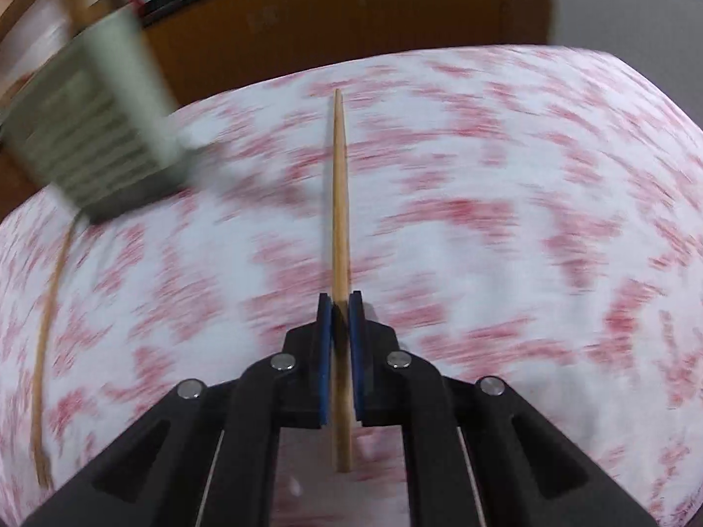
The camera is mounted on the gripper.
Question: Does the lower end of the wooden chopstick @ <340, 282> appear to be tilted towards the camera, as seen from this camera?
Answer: yes

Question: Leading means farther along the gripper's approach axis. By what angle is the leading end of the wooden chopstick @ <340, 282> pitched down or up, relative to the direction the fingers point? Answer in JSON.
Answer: {"direction": "up", "degrees": 35}

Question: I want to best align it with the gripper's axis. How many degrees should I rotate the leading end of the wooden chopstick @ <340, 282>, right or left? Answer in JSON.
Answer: {"turn": "none", "degrees": 0}

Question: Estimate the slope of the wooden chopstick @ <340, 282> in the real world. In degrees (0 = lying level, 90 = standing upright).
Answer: 2 deg

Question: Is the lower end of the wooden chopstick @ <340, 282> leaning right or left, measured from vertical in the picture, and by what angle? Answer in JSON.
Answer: {"direction": "right", "degrees": 1}

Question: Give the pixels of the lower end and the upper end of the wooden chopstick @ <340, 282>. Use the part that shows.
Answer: <342, 472> and <339, 89>

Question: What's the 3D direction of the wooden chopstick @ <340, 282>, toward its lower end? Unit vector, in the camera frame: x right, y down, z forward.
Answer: [0.03, 0.84, -0.55]

